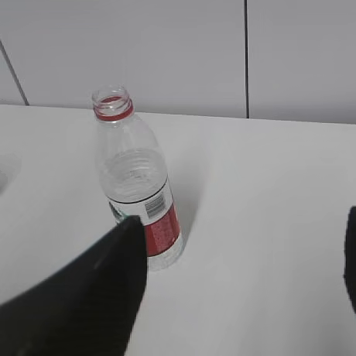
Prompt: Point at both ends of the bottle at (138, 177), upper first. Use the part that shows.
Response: (98, 90) and (175, 262)

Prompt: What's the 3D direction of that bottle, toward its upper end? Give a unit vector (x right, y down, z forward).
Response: [-0.27, -0.76, -0.59]

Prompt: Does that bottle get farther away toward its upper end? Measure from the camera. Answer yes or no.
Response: no

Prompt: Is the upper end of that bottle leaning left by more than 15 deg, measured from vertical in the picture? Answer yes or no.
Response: yes

